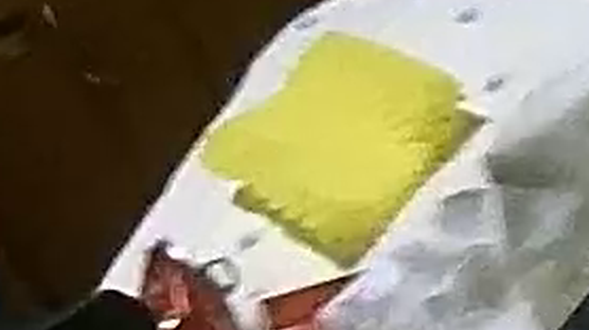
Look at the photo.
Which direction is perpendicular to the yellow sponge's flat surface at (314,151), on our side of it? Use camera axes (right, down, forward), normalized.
[-0.61, -0.63, -0.49]
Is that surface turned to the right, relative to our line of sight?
No.
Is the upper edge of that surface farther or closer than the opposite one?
Farther.
